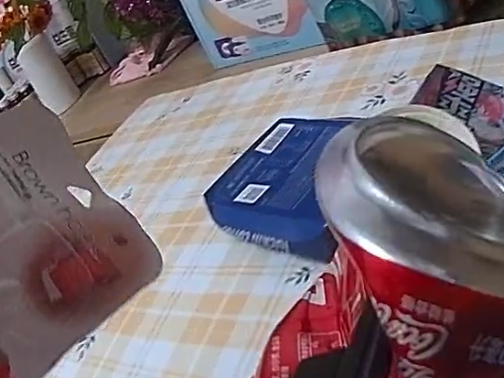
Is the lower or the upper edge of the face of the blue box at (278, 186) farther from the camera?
upper
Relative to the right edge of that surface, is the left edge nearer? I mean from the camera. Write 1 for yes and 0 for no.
0
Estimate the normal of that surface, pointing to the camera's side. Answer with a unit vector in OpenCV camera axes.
(-0.51, -0.73, -0.45)
